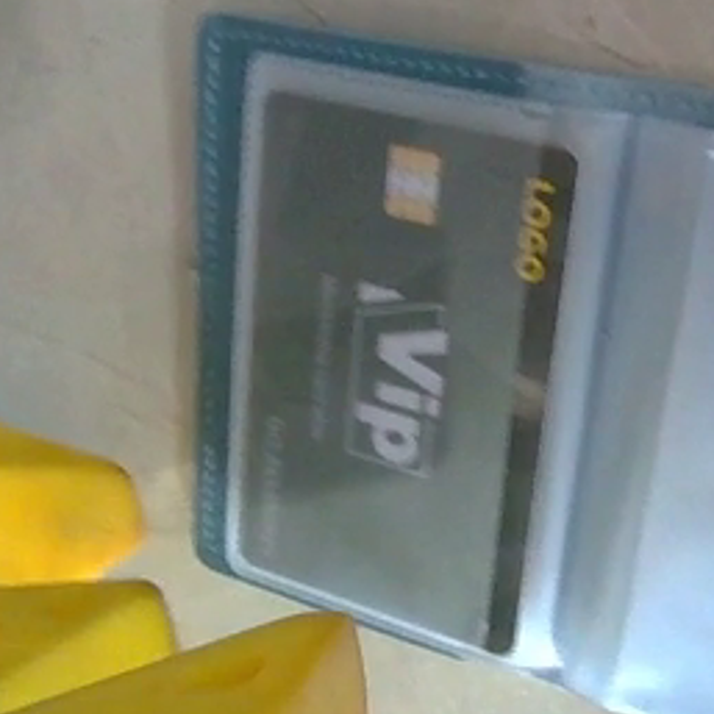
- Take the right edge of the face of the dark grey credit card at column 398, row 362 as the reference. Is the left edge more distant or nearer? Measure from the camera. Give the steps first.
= Normal (right, down, forward): x=-0.53, y=0.30, z=-0.79
Result: More distant
